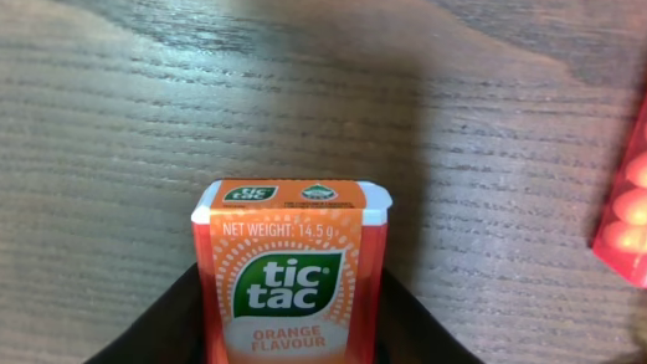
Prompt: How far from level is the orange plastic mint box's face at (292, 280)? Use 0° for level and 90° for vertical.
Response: 2°.

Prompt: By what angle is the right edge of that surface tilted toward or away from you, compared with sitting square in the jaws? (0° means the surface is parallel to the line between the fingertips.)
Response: Away by 4°.

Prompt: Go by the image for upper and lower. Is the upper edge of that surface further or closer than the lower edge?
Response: Closer.

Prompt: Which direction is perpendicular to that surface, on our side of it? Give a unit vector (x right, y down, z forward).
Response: x=0.10, y=0.35, z=-0.93

